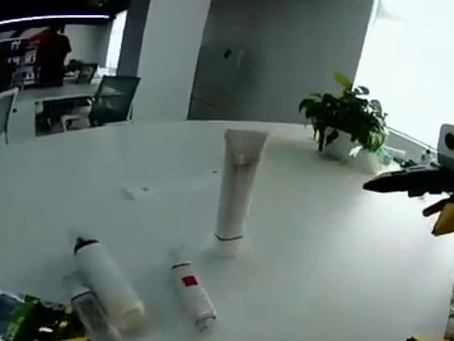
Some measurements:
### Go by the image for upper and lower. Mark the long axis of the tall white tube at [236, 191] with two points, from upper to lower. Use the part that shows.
[248, 129] and [224, 255]

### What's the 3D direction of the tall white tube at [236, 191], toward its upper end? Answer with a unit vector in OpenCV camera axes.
x=0.15, y=-0.93, z=-0.32

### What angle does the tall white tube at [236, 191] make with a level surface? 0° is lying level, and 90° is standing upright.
88 degrees

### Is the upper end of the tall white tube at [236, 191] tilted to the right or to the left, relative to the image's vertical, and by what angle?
To the right by 10 degrees

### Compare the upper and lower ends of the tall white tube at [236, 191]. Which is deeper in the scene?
The lower end

